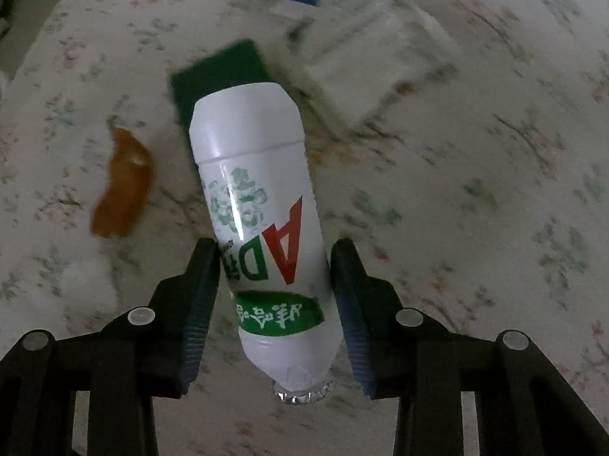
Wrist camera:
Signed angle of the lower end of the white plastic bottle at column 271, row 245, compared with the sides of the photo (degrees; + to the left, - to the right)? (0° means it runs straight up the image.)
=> -14
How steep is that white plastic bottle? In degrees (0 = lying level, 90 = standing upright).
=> 22 degrees
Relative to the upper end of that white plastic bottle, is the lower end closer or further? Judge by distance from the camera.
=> further
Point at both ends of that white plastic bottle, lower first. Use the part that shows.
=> column 313, row 401 and column 233, row 86
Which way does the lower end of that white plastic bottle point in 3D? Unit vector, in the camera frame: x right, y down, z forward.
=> x=0.22, y=0.95, z=0.22
